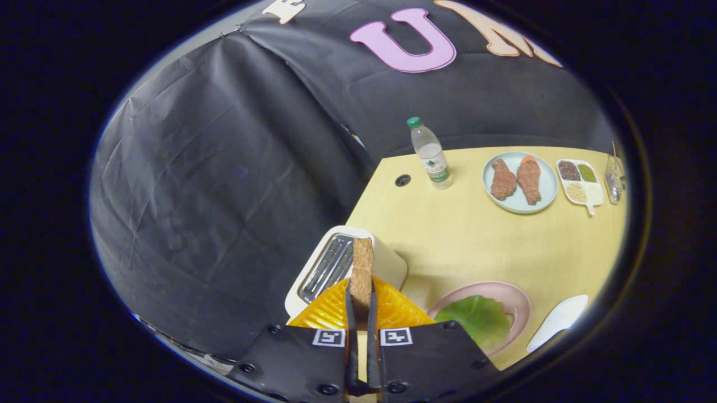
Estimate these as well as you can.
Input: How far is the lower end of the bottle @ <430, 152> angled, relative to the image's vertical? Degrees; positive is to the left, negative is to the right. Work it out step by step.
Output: Ends: lower <445, 188>; upper <411, 117>
Result: -26
